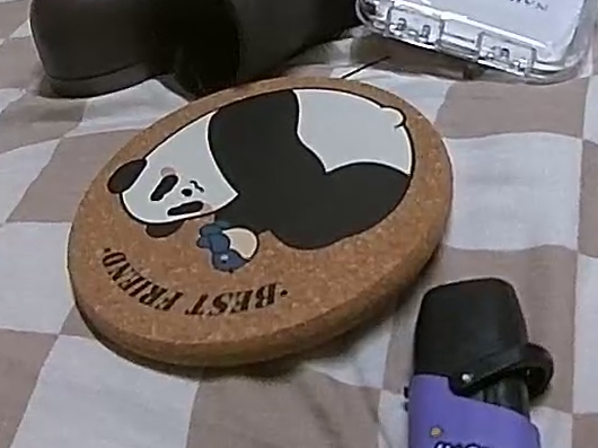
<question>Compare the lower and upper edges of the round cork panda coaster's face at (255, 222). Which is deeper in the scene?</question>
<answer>Upper</answer>
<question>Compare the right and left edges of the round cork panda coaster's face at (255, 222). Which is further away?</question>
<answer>Left</answer>
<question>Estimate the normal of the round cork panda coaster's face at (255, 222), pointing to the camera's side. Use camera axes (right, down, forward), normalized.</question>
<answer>(-0.22, -0.73, -0.65)</answer>
